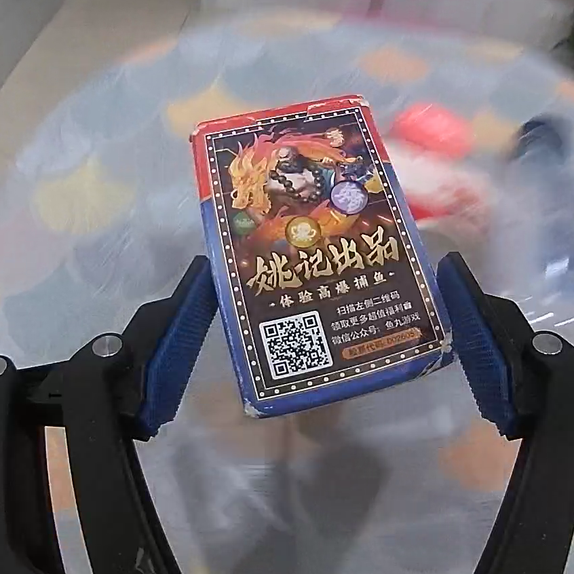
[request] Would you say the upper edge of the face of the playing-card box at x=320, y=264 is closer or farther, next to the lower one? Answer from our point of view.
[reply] farther
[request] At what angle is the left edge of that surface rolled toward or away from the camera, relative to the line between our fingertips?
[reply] toward the camera by 5°
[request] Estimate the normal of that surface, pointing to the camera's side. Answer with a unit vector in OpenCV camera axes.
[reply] (0.01, -0.25, -0.97)
